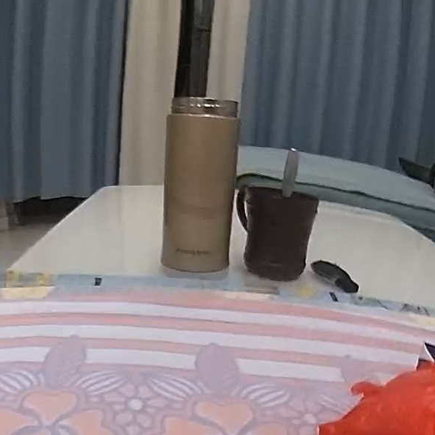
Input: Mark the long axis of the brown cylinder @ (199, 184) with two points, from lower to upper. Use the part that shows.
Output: (194, 272) and (204, 97)
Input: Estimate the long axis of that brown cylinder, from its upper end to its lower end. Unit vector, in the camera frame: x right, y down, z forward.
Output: x=-0.08, y=0.97, z=0.22
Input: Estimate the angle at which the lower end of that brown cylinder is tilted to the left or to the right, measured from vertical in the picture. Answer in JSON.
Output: {"direction": "left", "degrees": 3}
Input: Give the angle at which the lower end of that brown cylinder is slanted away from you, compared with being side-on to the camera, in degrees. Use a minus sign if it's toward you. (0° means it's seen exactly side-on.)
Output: 9
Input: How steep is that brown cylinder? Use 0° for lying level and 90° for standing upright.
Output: 89 degrees
